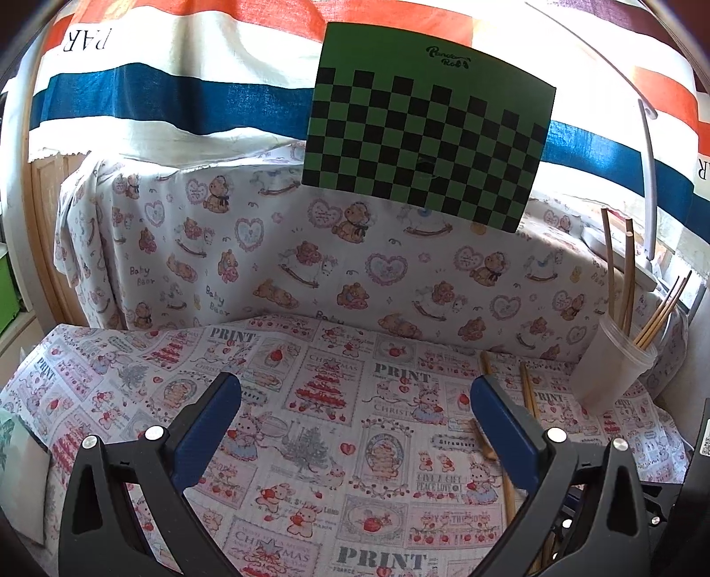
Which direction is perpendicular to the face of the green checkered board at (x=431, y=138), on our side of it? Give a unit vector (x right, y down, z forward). (-0.11, 0.56, -0.82)
